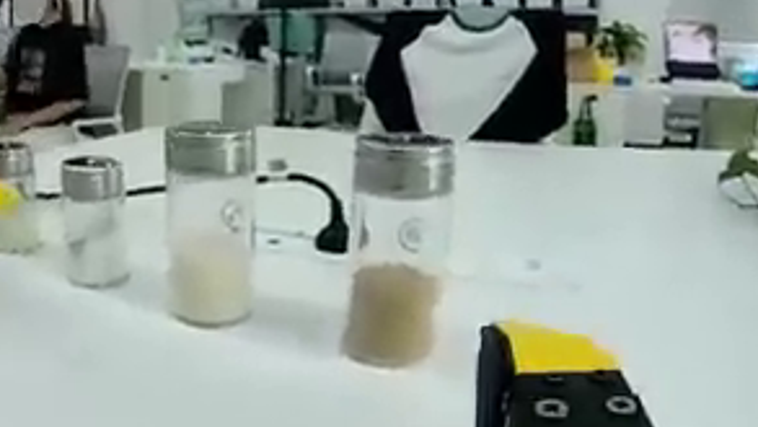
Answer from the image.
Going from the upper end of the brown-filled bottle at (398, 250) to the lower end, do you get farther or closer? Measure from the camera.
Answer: farther
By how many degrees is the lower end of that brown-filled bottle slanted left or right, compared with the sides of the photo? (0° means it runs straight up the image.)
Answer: 6 degrees left
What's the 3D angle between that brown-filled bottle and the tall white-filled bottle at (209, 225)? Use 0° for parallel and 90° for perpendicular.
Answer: 3 degrees
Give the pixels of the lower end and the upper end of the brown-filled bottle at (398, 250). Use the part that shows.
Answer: (382, 366) and (407, 133)
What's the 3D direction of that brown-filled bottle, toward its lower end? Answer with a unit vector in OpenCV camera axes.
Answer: [-0.07, 0.96, 0.28]
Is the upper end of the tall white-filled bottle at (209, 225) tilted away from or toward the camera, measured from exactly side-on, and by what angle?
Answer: 19 degrees toward
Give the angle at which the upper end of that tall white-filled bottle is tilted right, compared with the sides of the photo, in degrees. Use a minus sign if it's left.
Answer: -3
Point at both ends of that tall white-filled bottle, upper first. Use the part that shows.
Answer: (204, 122) and (214, 327)
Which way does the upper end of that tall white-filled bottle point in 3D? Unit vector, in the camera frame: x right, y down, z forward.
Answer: [0.01, -0.95, -0.30]
